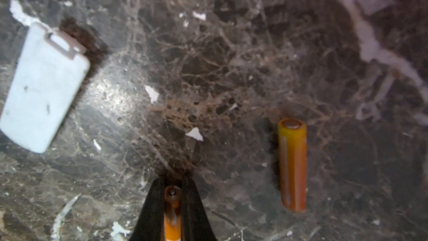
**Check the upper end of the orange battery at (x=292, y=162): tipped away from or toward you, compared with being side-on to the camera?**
Toward

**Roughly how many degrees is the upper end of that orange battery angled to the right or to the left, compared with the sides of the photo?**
Left by 2°

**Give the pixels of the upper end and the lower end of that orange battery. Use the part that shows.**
(x=290, y=118) and (x=293, y=211)

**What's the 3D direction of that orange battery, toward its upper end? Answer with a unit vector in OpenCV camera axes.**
x=-0.14, y=-0.86, z=-0.50

